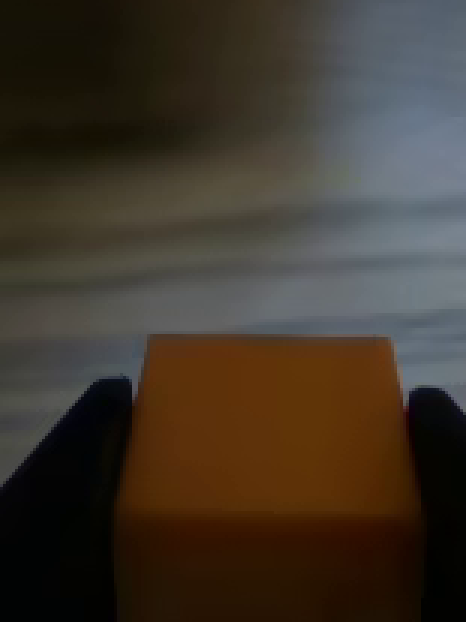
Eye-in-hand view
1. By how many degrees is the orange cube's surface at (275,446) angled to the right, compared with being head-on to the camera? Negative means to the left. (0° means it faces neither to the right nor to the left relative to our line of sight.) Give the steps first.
Normal (right, down, forward): [0.05, -0.83, -0.55]
Result: 6
